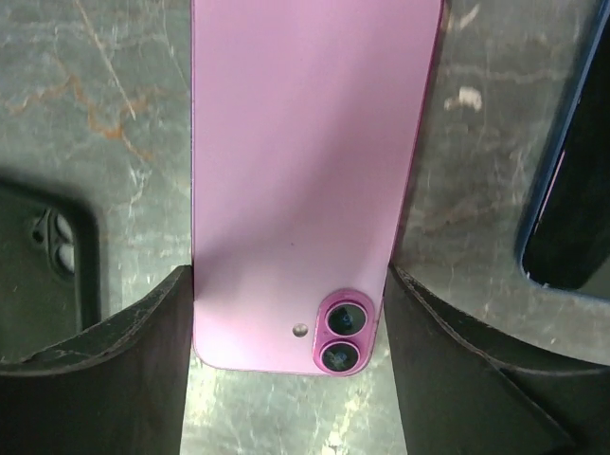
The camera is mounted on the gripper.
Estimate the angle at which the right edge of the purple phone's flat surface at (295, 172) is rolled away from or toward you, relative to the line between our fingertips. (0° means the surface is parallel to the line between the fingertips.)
0 deg
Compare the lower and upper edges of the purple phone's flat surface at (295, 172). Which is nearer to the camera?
upper
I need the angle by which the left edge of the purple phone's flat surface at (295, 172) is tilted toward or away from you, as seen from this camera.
0 deg
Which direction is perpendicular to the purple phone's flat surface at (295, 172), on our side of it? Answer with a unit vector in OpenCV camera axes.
(0.03, 0.33, -0.94)
